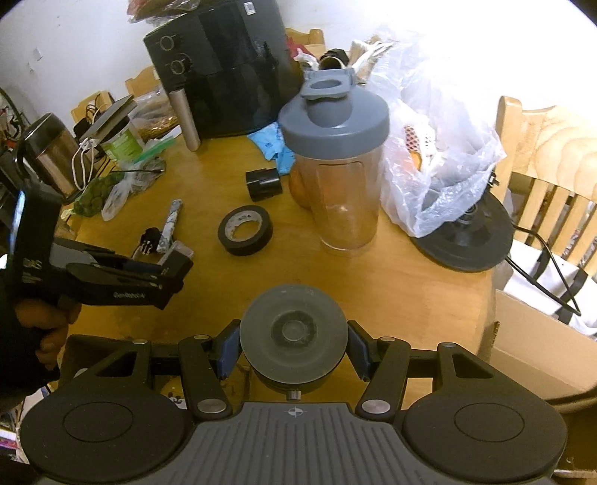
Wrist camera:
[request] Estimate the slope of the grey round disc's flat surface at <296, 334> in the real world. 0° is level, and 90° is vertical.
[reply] 11°
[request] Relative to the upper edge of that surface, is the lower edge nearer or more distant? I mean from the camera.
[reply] nearer
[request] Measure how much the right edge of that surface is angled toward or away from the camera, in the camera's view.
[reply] toward by 1°
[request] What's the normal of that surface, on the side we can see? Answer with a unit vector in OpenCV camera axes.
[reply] (0.00, -0.62, -0.79)
